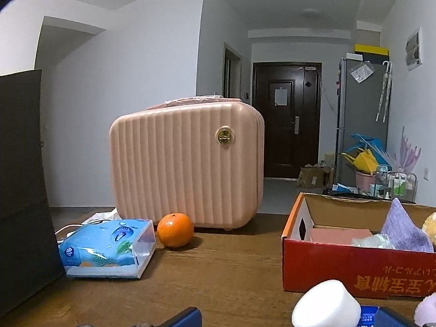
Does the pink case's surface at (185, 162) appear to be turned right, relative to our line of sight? No
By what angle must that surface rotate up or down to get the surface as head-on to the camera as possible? Turn it up by 8°
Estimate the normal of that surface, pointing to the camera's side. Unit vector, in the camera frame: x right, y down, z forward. x=-0.30, y=0.13, z=-0.94
